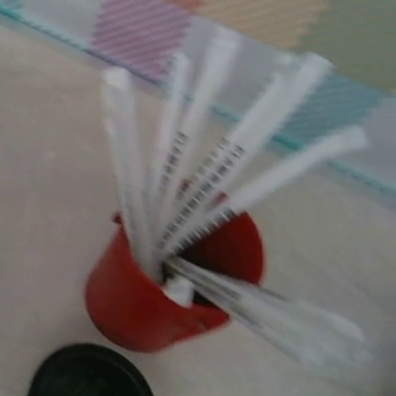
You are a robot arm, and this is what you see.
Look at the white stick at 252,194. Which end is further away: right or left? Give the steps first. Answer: Ends: right 359,126; left 162,251
Axis, left to right (right, down, forward): [0.76, -0.56, -0.32]
Result: Left
